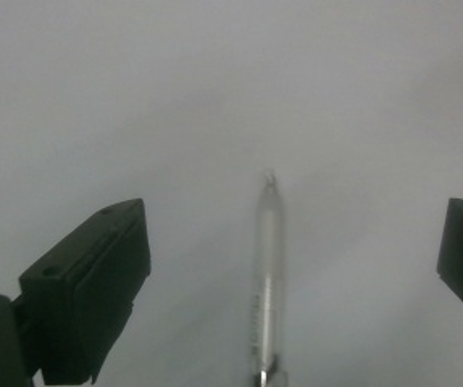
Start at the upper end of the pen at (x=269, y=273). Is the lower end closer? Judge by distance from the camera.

yes

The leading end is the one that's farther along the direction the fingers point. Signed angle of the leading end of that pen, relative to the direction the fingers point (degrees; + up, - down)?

45

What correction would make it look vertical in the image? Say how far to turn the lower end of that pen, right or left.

turn it right by 1°

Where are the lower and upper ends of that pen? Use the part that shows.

(x=267, y=386) and (x=271, y=173)

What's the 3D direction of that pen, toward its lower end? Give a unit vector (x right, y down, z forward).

(-0.07, 0.88, -0.47)

